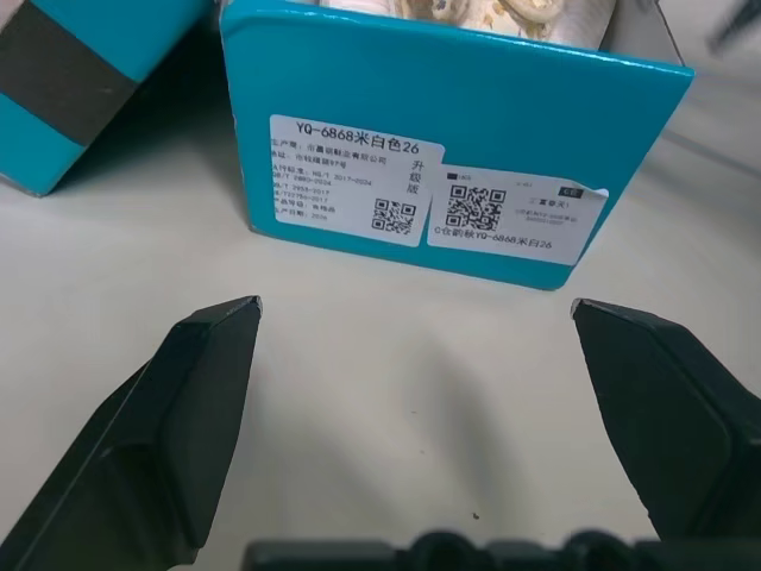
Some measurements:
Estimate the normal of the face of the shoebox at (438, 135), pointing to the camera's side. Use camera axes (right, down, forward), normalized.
[-0.15, 0.75, -0.64]
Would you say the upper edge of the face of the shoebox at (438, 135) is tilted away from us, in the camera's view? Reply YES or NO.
NO
